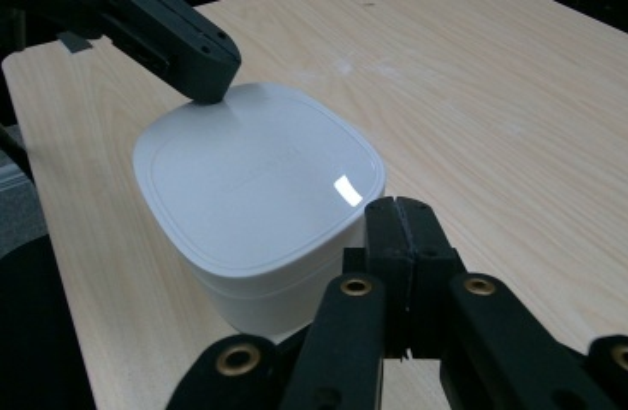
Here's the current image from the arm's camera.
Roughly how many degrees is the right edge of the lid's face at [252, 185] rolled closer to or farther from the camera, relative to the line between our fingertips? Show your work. Normal (right, down, forward): [-0.07, -0.62, -0.78]
Line between the fingertips: [0.99, 0.01, -0.12]
Result: 1 degree farther
